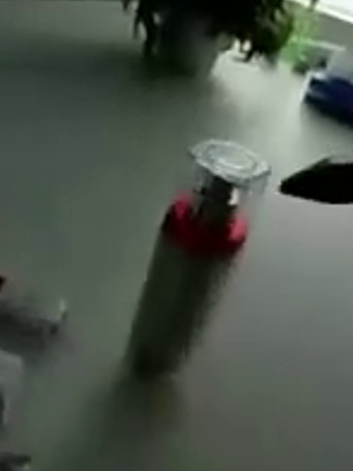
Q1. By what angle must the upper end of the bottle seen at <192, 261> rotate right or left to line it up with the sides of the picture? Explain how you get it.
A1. Ends: upper <237, 144>; lower <147, 377>
Result: turn it left by 21 degrees

